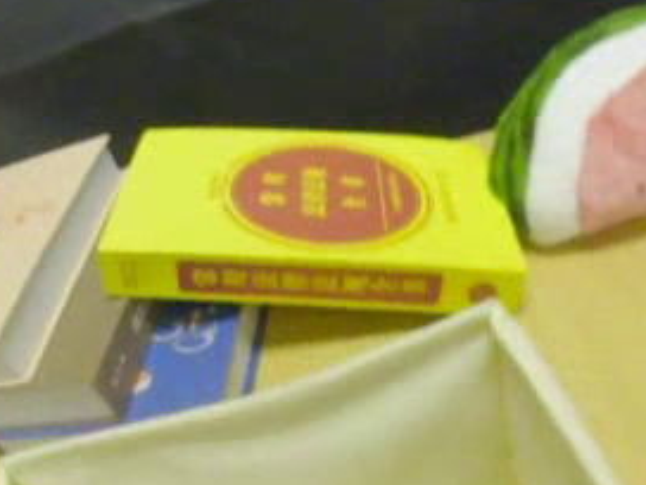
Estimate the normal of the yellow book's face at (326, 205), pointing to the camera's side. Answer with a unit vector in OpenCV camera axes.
(0.04, -0.74, -0.67)
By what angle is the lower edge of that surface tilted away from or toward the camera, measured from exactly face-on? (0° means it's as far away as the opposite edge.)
toward by 51°
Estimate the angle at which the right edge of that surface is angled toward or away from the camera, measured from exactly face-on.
away by 4°
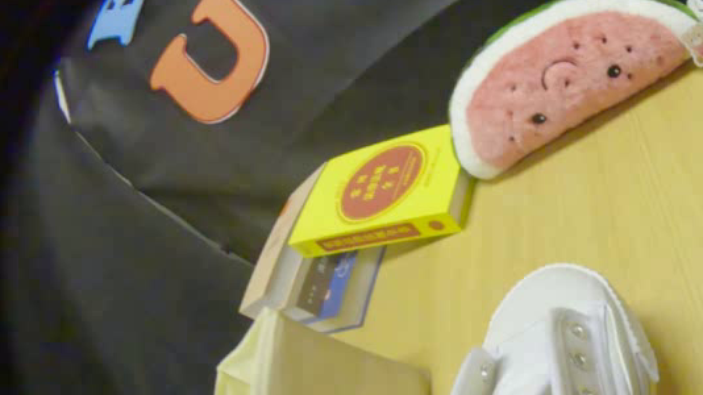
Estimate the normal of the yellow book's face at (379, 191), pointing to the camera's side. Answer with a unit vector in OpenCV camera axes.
(-0.61, -0.56, -0.56)
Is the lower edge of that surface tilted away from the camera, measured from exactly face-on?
no
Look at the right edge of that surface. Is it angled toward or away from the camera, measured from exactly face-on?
toward
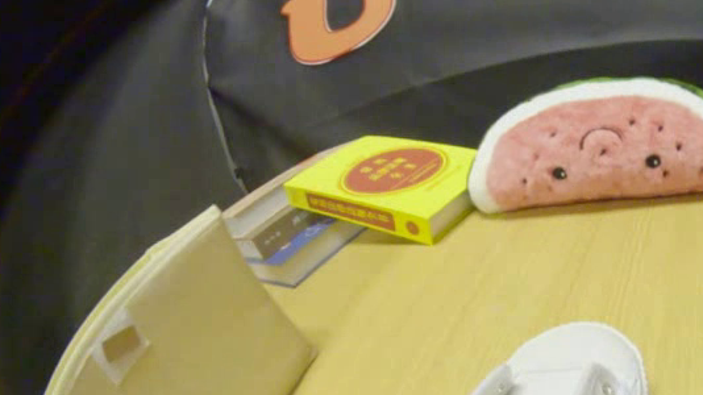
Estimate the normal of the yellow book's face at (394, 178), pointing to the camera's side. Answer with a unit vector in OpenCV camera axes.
(-0.22, -0.81, -0.55)
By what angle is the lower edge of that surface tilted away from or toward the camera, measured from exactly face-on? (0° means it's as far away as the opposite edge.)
toward by 58°
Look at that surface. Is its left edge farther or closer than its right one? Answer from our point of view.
farther
